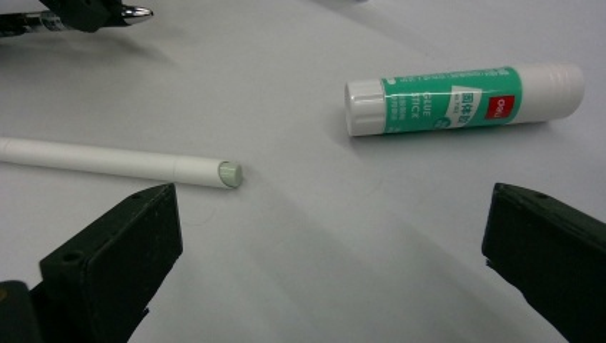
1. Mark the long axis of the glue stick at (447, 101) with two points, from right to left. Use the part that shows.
(583, 91) and (345, 108)
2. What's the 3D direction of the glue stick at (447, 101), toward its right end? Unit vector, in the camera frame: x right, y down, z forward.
x=1.00, y=-0.06, z=-0.05
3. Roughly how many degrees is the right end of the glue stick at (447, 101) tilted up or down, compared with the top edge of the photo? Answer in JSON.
{"direction": "up", "degrees": 4}
